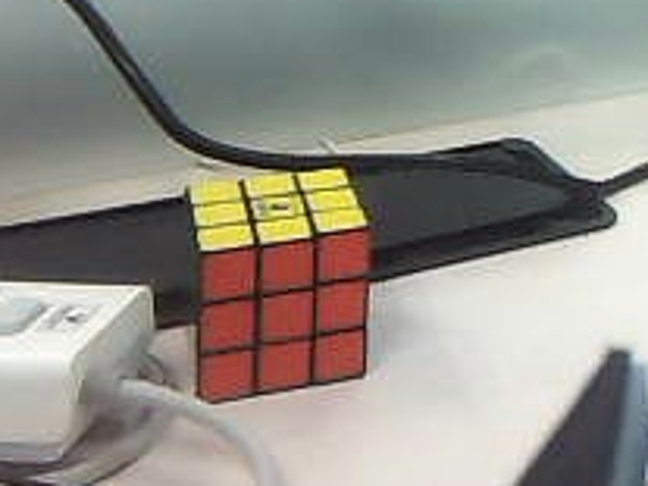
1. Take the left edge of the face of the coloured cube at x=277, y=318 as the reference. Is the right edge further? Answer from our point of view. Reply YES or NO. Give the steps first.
Normal (right, down, forward): (0.17, 0.42, -0.89)
Result: YES
